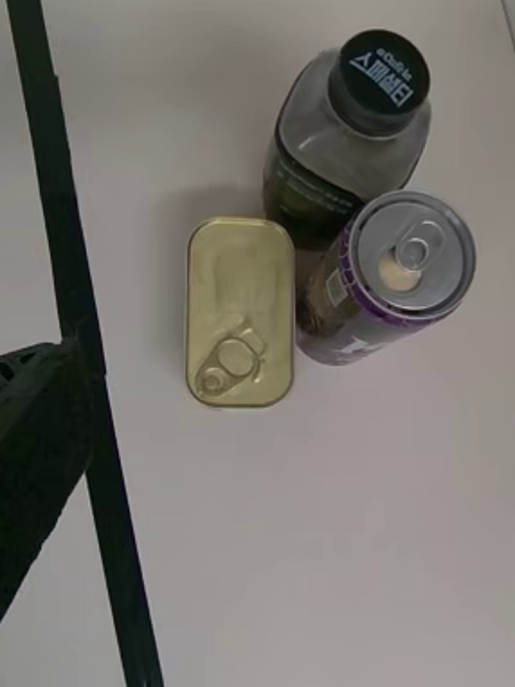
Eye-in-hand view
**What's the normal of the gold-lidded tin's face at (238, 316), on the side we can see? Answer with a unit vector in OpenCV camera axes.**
[0.07, -0.11, -0.99]

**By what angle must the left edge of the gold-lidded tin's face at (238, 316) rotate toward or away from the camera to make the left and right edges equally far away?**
turn it away from the camera by 3°

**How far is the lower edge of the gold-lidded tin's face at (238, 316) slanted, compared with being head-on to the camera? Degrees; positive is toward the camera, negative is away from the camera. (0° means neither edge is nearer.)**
8

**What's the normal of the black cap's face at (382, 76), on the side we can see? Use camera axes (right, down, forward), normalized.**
[0.09, -0.13, -0.99]

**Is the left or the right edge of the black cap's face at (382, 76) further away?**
right

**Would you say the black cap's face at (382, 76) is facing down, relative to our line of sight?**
no

